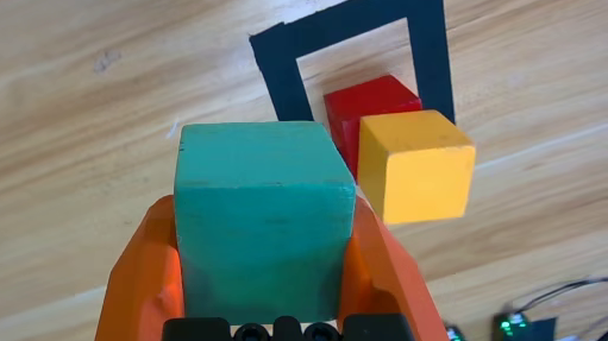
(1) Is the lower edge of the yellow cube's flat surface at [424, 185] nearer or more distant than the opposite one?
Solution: more distant
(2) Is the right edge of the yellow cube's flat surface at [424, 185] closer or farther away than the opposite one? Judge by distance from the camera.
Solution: farther away
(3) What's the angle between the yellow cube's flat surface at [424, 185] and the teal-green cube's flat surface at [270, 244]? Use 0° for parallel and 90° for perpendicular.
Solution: 3°
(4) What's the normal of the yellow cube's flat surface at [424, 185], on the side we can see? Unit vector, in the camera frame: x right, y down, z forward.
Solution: x=0.17, y=0.50, z=-0.85
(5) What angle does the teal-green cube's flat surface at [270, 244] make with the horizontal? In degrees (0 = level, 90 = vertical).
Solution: 4°
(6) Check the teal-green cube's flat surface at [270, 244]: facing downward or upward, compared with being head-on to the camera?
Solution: down
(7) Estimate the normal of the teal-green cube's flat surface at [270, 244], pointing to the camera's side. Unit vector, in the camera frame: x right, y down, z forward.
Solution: x=0.15, y=0.45, z=-0.88
